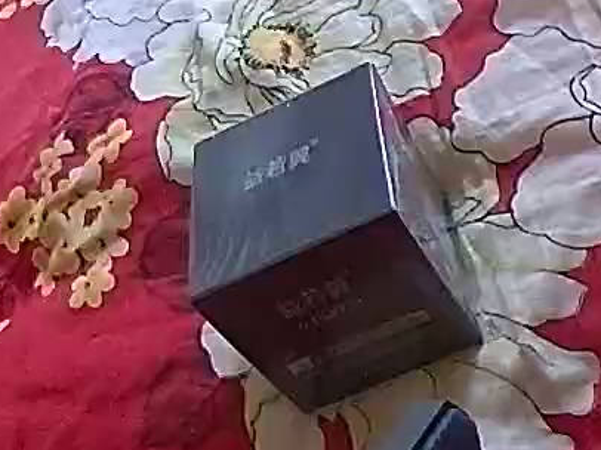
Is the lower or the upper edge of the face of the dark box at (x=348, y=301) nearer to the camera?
the upper edge
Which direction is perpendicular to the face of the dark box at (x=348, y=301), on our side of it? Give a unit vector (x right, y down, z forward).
(0.05, 0.68, -0.74)
